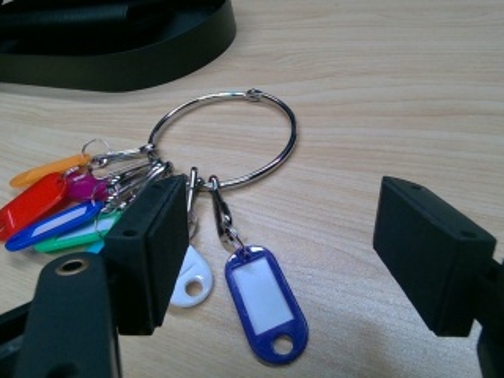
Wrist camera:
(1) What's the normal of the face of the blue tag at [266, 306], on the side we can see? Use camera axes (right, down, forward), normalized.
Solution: (-0.15, -0.65, -0.74)
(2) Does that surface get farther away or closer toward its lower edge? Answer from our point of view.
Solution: Closer.
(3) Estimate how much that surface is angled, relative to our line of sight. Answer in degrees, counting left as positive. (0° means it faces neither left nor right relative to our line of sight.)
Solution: 7
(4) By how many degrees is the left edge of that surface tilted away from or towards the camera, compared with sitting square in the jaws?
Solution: 9° away.
